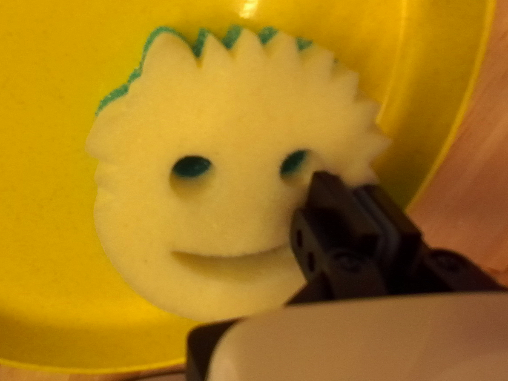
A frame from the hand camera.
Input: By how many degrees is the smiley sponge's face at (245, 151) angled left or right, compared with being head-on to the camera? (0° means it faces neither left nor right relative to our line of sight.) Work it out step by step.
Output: Normal (right, down, forward): [0.30, 0.39, -0.87]
Result: Right by 18°
